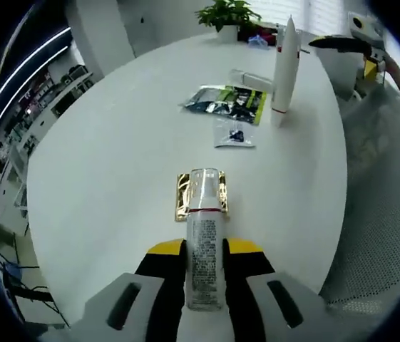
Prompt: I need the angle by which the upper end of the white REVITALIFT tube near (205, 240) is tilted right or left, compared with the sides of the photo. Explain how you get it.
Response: Ends: upper (204, 169); lower (206, 310)
Result: 1 degree left.

